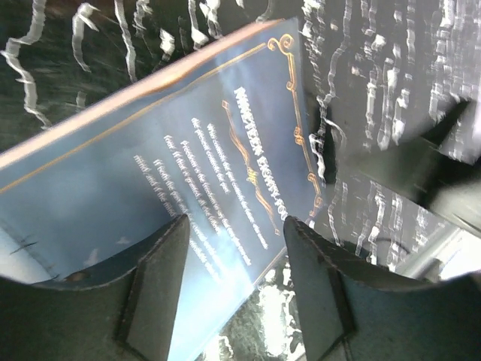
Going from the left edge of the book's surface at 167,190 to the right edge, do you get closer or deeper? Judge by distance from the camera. deeper
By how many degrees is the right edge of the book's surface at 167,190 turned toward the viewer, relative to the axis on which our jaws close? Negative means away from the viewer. -42
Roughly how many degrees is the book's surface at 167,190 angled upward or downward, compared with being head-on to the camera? down by 12°
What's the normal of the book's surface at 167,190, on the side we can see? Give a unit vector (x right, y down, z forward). [0.67, 0.16, -0.73]
